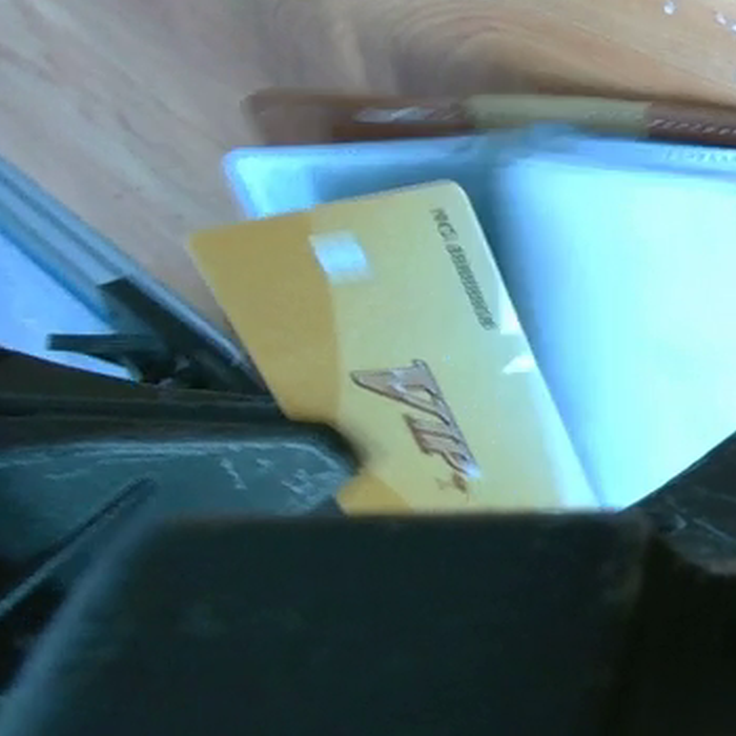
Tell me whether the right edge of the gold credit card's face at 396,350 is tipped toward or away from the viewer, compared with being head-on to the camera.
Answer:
toward
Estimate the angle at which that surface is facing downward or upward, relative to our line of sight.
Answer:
down by 36 degrees
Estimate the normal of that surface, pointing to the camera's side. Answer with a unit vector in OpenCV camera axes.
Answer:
[-0.31, 0.58, -0.76]
